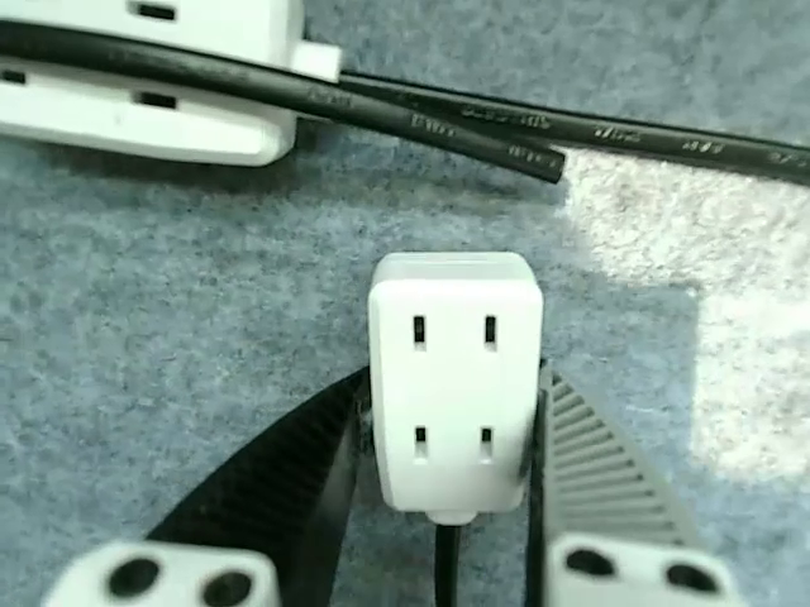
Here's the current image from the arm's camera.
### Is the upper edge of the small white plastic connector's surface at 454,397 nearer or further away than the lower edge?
nearer

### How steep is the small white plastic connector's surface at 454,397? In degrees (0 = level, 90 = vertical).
3°

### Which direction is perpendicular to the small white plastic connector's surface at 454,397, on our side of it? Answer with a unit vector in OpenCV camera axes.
[-0.03, 0.39, -0.92]

